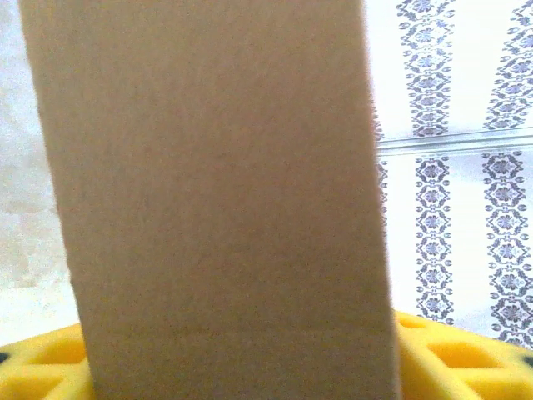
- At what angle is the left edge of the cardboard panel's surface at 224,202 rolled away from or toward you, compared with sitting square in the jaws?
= Away by 3 deg
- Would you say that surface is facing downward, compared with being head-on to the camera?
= Yes
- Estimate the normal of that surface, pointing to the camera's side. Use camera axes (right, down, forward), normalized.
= (-0.04, 0.13, -0.99)
